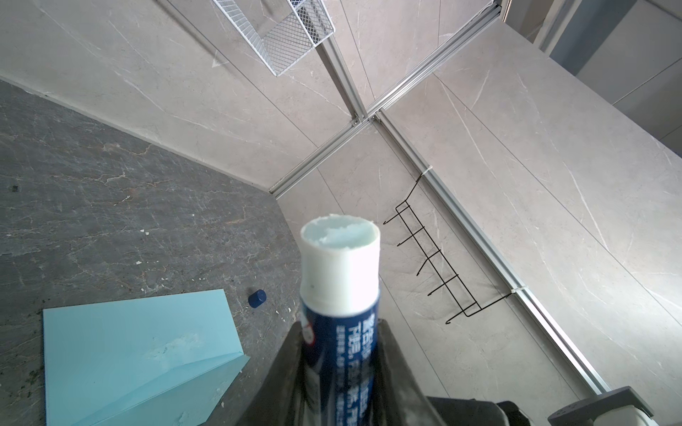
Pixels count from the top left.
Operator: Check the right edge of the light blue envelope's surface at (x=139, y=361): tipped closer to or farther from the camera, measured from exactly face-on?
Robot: farther
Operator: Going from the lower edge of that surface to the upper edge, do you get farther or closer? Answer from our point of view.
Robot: farther
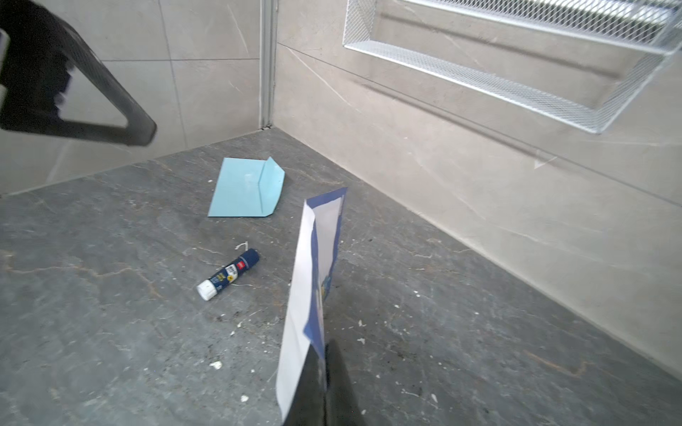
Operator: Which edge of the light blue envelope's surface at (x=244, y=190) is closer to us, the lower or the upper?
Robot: lower
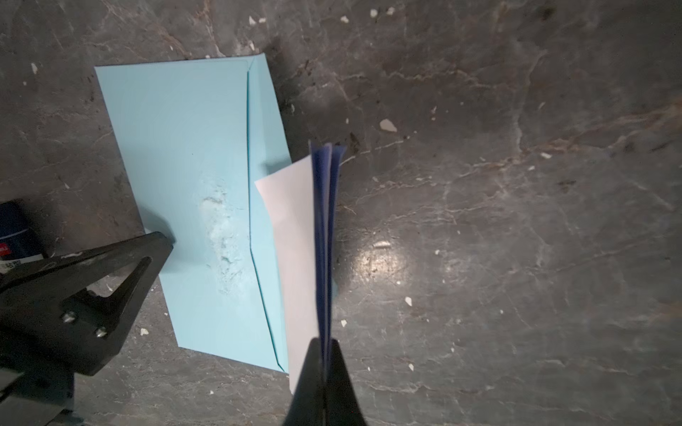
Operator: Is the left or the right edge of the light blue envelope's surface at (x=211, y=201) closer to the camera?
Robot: right
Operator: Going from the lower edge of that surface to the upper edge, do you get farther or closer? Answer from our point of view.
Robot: closer
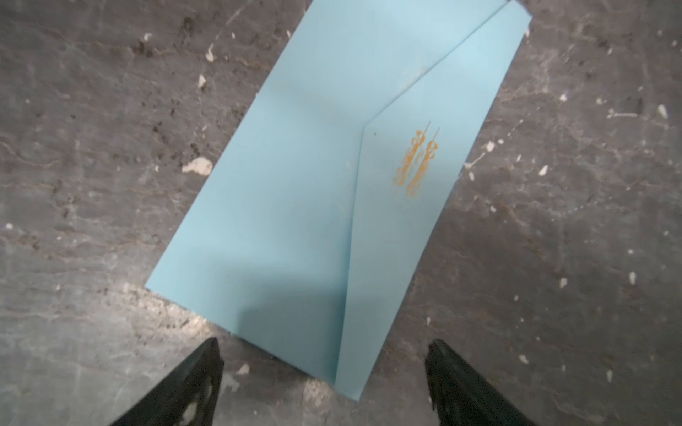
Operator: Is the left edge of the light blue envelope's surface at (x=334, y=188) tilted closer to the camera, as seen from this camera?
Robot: yes
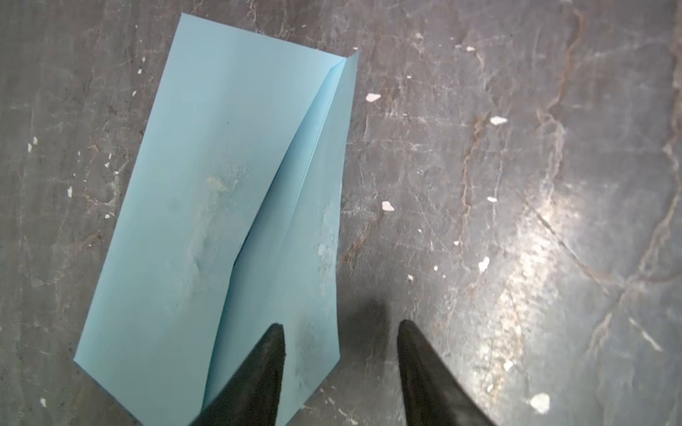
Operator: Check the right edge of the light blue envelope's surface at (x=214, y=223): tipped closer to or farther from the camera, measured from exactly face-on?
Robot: closer
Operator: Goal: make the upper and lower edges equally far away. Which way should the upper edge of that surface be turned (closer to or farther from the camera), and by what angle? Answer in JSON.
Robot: {"turn": "farther", "degrees": 3}
